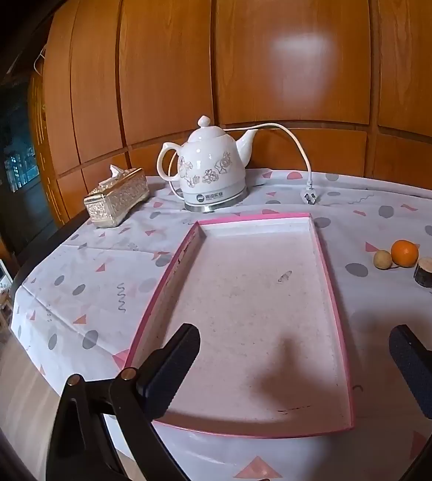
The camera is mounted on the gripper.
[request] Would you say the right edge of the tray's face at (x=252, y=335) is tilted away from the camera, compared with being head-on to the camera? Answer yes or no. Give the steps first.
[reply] Normal (right, down, forward): (-0.22, -0.83, -0.51)
Result: No
